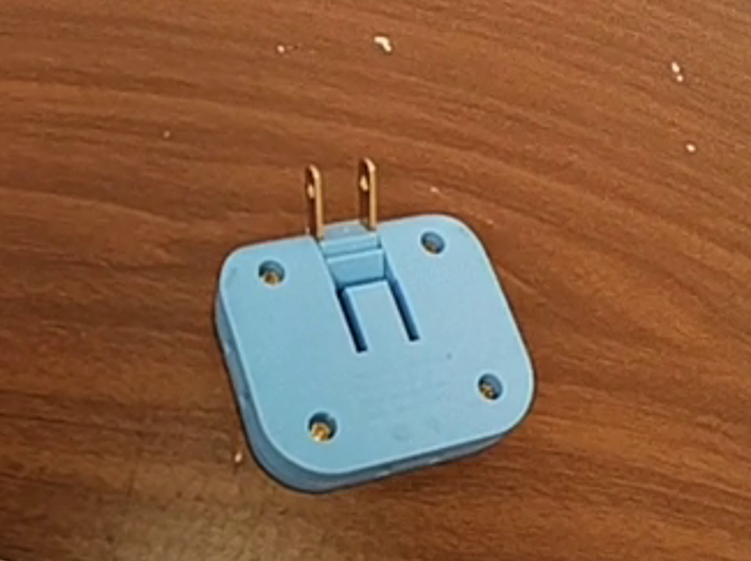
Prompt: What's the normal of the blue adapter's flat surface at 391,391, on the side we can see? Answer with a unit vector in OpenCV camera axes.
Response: (0.26, -0.47, -0.84)

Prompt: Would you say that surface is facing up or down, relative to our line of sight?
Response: Up.

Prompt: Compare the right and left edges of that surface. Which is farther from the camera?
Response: Right.

